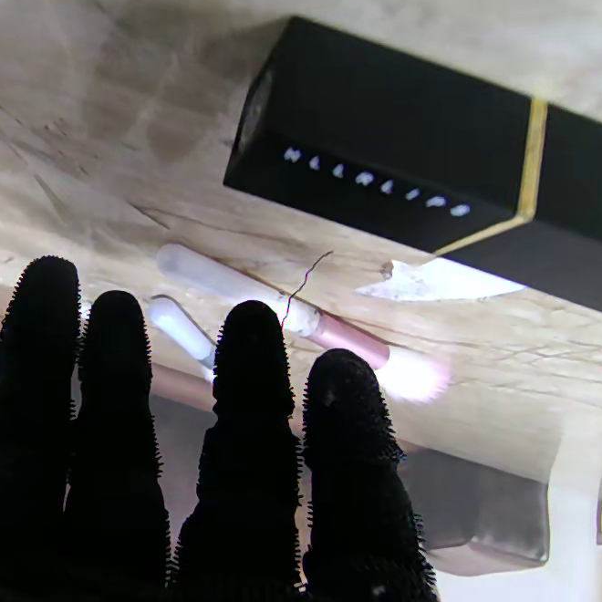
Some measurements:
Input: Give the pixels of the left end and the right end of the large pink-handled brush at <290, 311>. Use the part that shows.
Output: <160, 248> and <445, 387>
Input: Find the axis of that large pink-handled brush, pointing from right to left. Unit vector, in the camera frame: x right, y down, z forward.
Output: x=-0.68, y=-0.36, z=-0.64
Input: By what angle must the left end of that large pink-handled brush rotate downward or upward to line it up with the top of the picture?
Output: turn it 26 deg downward
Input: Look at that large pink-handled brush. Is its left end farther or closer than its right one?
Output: closer
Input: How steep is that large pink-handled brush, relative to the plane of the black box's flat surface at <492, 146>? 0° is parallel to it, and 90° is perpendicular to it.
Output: 20 deg
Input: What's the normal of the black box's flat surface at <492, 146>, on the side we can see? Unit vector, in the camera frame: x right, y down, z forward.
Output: x=0.41, y=-0.15, z=-0.90
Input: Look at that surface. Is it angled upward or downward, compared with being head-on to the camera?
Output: upward
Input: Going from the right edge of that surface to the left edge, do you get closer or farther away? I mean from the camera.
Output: closer
